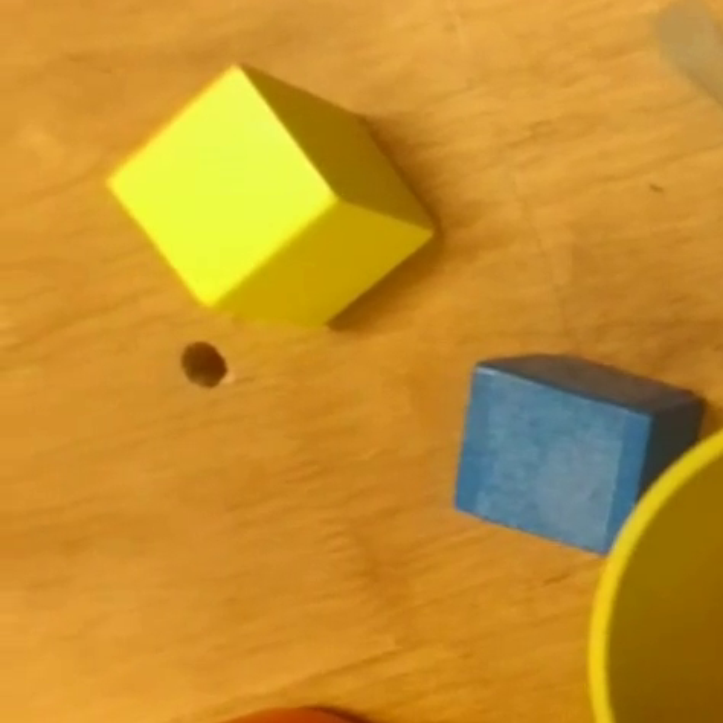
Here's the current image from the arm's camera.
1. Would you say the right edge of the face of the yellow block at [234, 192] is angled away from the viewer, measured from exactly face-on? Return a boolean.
False
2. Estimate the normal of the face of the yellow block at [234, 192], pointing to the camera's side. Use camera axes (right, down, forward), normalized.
x=-0.55, y=0.06, z=-0.83
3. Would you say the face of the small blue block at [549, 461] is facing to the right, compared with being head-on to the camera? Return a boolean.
False
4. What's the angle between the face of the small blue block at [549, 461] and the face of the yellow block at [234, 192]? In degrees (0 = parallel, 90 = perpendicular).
0 deg
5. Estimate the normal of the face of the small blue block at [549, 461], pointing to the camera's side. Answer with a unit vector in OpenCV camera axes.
x=-0.56, y=0.06, z=-0.83
